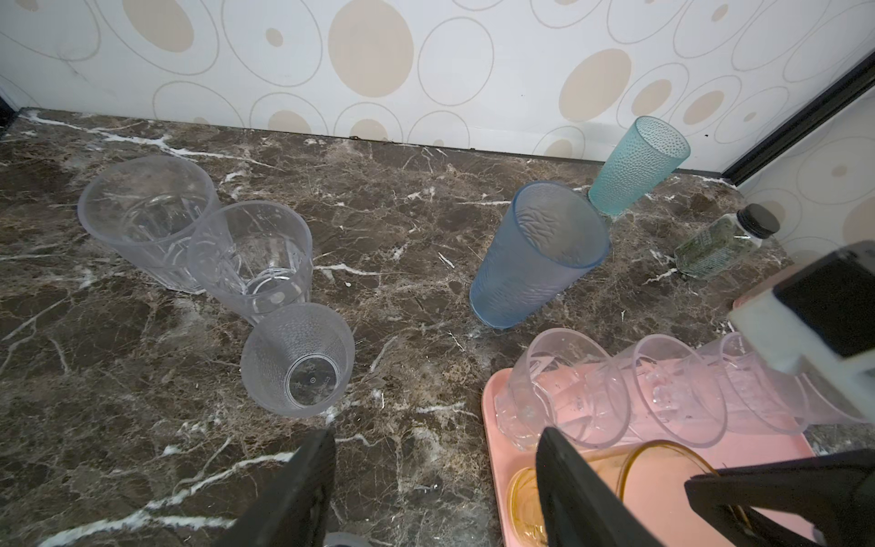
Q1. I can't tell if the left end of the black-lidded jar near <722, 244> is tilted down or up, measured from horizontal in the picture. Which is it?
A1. down

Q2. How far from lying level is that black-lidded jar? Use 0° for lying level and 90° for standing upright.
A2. 88 deg

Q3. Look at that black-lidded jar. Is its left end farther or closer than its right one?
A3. farther

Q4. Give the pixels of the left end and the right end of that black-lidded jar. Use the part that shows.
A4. <680, 272> and <770, 212>

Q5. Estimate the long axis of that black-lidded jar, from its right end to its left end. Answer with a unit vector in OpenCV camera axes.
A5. (-0.20, 0.54, 0.82)

